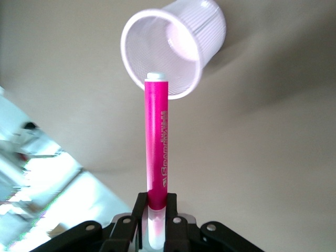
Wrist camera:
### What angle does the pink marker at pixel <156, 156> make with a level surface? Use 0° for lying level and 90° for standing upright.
22°

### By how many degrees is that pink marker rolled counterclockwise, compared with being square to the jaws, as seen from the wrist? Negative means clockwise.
-2

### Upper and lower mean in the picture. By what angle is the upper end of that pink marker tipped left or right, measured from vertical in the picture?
0°

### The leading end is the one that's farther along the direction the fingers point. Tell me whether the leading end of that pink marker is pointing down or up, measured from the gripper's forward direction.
Down

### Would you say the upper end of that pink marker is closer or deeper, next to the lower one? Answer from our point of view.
Closer

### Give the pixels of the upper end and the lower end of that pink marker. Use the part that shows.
<156, 72> and <156, 249>

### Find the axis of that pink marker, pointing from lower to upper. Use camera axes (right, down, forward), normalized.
(0.02, -0.95, -0.32)

